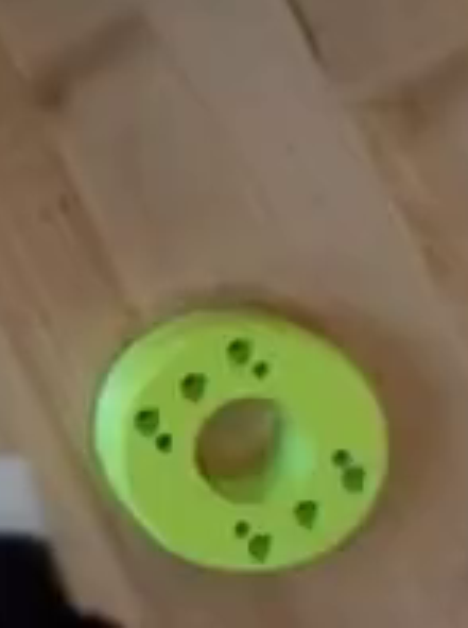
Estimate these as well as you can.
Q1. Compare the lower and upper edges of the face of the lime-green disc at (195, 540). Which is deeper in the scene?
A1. Lower.

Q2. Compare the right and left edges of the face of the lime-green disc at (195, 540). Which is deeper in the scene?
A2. Right.

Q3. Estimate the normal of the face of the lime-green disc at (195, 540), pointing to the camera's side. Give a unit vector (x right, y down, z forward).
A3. [0.46, 0.24, -0.86]

